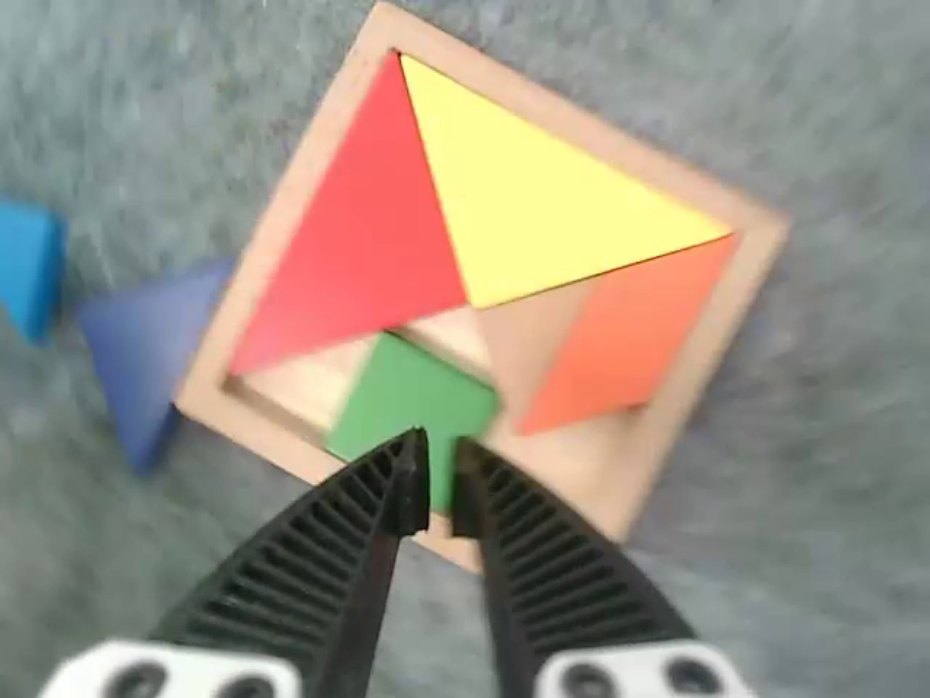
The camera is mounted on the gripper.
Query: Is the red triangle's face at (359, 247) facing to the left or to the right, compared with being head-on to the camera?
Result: to the left
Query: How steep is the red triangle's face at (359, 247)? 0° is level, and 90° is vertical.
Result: 1°
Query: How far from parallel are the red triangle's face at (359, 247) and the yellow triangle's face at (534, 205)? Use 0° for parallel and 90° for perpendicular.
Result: 1°
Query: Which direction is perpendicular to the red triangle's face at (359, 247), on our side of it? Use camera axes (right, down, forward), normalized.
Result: (-0.08, 0.06, -1.00)
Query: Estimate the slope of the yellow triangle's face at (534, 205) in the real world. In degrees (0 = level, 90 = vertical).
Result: 1°
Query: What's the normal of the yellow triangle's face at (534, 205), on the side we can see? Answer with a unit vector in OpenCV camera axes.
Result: (-0.09, 0.06, -0.99)
